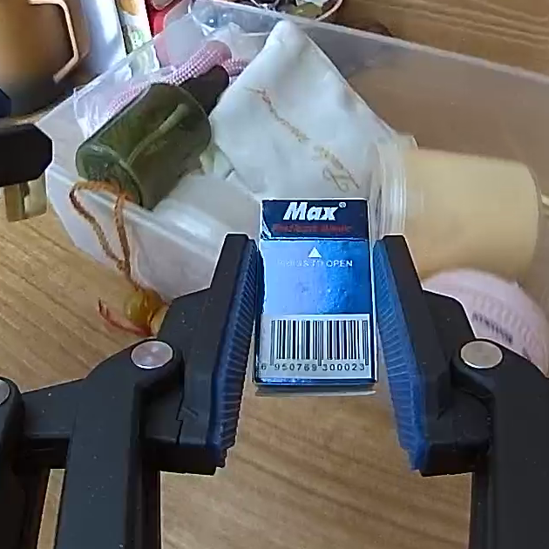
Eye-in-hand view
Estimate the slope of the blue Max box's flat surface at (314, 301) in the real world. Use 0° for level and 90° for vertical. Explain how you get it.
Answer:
Normal (right, down, forward): (-0.08, -0.35, -0.93)
Up: (-0.09, -0.58, -0.81)
Result: 15°
